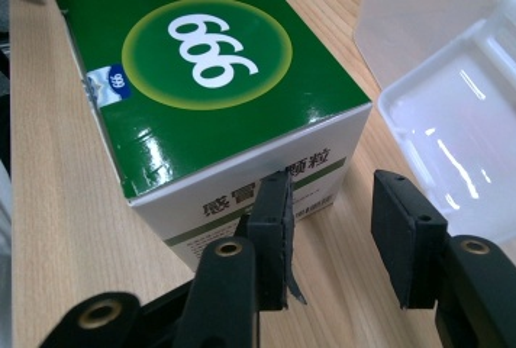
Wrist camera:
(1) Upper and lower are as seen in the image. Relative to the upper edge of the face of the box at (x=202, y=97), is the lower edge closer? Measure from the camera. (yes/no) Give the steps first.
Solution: Normal (right, down, forward): x=-0.03, y=-0.49, z=-0.87
Result: Yes
